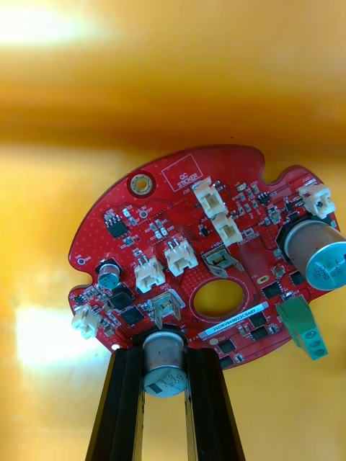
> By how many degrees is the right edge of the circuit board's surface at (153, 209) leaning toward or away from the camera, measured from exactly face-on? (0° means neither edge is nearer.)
Away by 2 deg.
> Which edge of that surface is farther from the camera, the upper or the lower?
Lower.
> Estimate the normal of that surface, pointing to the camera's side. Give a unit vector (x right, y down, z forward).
(0.10, 0.43, -0.90)
